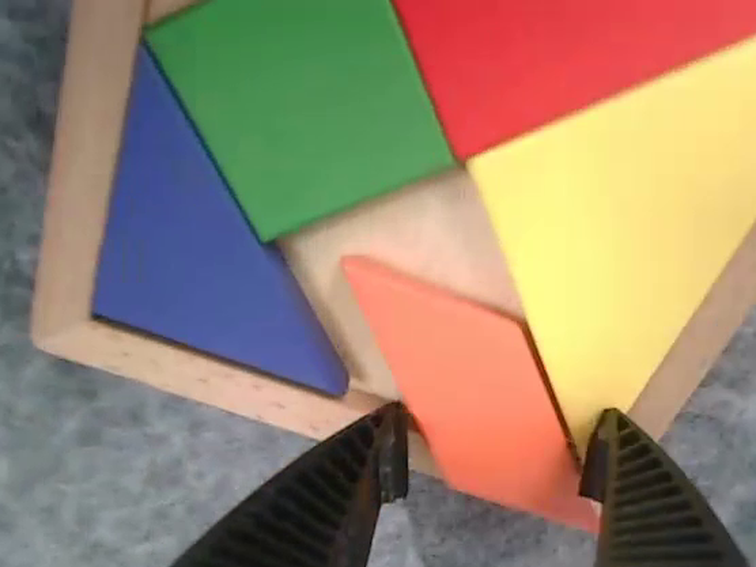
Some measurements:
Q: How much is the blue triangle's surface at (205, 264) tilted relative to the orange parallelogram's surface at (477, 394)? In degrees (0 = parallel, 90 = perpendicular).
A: 2 degrees
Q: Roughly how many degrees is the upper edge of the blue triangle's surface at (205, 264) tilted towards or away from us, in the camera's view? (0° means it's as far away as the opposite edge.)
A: towards by 20 degrees
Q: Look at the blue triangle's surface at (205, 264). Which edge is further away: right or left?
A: left
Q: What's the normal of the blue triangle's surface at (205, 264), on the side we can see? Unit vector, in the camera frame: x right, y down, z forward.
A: [-0.13, 0.33, -0.93]
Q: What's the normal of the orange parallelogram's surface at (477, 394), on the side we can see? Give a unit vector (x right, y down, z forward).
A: [-0.12, 0.37, -0.92]
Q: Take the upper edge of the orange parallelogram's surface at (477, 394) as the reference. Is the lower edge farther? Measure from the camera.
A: yes
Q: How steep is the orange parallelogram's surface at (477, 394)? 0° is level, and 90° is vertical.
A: 2 degrees
